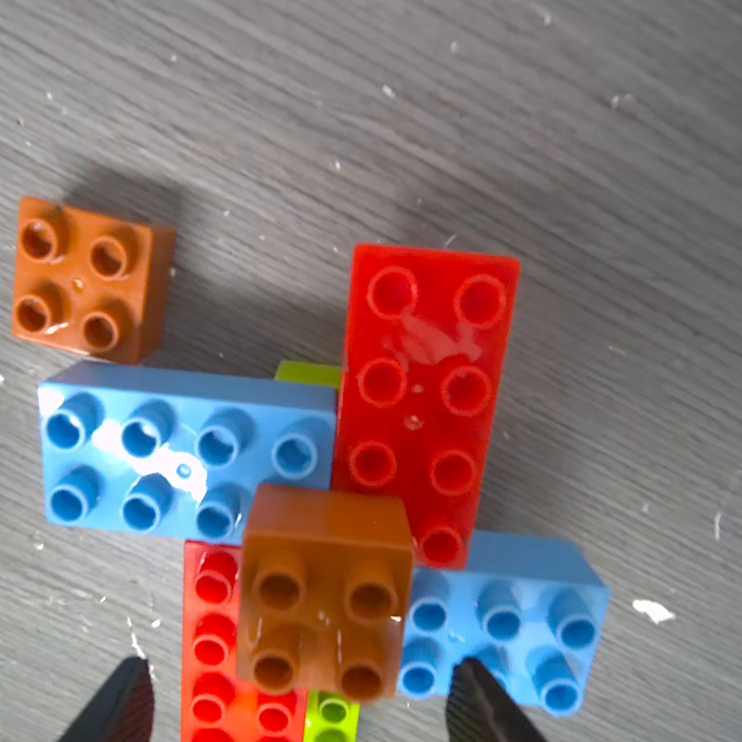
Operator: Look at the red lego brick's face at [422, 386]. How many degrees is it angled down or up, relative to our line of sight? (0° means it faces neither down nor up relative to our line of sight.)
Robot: 17 deg down.
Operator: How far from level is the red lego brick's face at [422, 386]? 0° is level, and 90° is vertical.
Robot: 1 deg.
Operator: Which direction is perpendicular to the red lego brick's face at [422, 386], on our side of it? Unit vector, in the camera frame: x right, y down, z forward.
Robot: (0.05, 0.27, -0.96)
